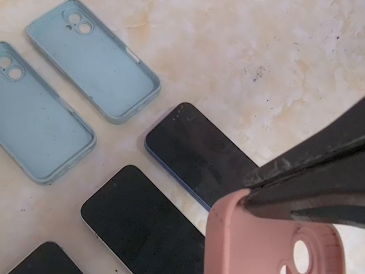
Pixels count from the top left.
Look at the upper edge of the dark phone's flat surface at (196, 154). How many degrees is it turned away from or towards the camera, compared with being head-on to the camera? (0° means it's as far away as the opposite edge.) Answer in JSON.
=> {"direction": "away", "degrees": 27}
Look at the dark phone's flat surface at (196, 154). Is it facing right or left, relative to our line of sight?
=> Right
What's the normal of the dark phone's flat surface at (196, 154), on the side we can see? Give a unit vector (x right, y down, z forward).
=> [0.20, -0.48, -0.85]
